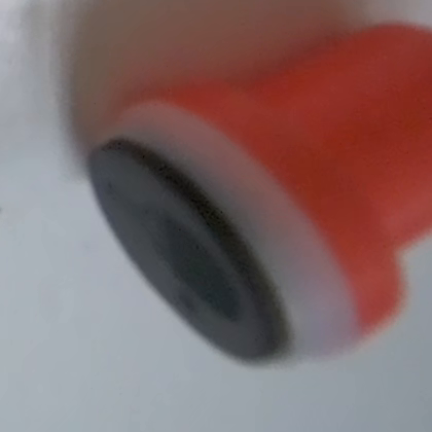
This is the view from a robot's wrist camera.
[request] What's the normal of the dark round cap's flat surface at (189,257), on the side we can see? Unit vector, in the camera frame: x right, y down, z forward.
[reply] (-0.68, 0.56, -0.47)
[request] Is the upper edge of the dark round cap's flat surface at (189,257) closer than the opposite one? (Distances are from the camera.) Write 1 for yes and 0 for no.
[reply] 1
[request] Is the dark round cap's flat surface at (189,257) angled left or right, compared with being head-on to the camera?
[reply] Left.
